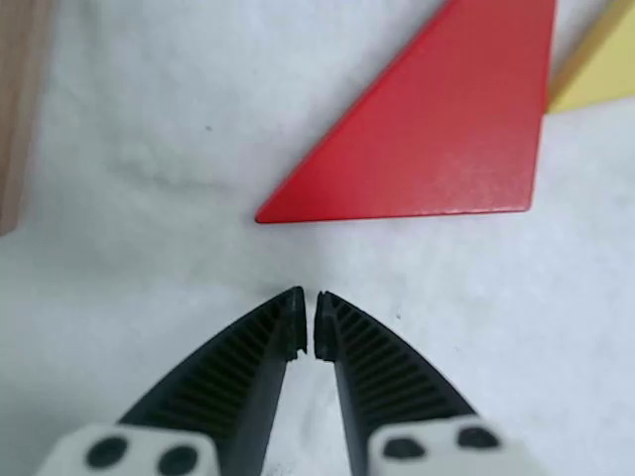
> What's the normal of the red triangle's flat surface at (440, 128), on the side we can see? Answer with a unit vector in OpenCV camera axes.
x=-0.03, y=0.35, z=-0.94
